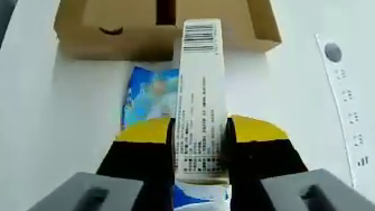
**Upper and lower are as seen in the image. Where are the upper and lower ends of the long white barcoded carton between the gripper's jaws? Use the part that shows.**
(204, 19) and (196, 183)

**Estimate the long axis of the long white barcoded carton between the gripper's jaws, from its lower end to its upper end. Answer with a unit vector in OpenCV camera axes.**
x=0.08, y=-0.86, z=0.51

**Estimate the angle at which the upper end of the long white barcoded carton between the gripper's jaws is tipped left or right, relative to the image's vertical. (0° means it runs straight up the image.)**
Right by 3 degrees.

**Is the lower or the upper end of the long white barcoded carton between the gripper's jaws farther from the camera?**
The upper end.

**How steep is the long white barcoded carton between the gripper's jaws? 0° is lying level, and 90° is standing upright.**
16 degrees.

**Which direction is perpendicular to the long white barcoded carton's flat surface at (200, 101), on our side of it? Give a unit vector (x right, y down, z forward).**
x=-0.06, y=-0.51, z=-0.86

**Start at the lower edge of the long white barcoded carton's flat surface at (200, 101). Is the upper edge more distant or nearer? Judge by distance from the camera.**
More distant.

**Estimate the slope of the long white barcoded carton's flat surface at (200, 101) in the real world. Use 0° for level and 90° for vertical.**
18 degrees.

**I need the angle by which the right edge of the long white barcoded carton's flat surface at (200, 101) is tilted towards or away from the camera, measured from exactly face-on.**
Towards the camera by 1 degree.

